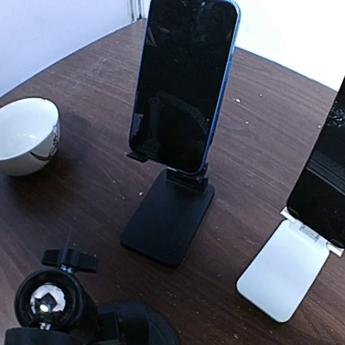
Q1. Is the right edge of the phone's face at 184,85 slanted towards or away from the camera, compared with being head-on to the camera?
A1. towards the camera

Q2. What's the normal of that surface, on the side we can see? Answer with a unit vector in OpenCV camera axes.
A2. (-0.41, 0.35, -0.84)

